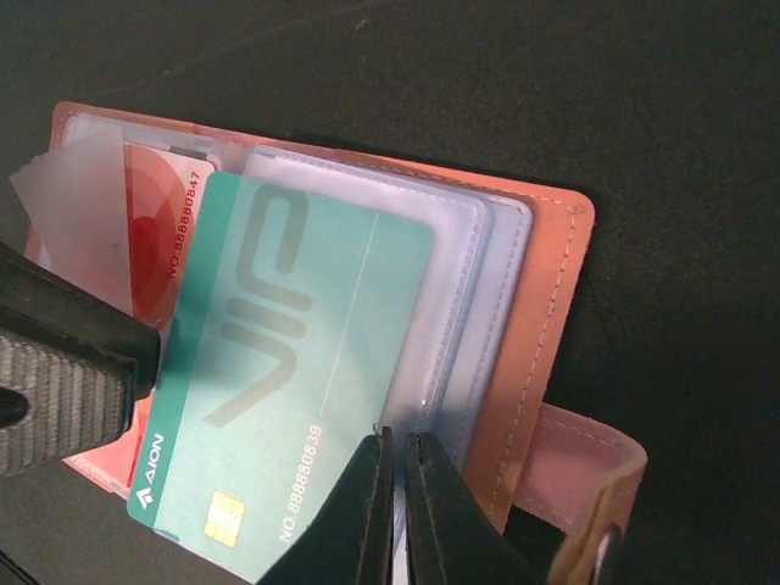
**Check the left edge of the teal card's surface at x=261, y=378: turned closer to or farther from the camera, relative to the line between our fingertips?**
farther

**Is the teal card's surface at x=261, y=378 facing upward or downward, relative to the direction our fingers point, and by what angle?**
26 degrees up

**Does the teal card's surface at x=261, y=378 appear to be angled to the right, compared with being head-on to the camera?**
no

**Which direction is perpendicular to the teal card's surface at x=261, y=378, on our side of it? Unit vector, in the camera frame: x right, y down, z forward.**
[-0.28, 0.00, -0.96]

